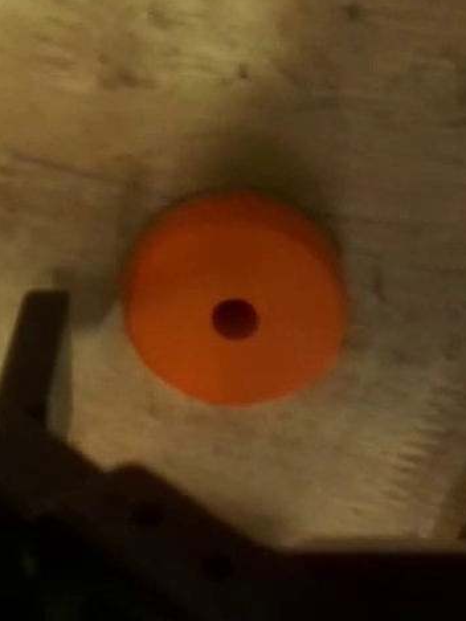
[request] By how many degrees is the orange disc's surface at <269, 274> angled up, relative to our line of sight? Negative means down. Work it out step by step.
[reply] Normal (right, down, forward): x=-0.01, y=0.48, z=-0.88
Result: -26
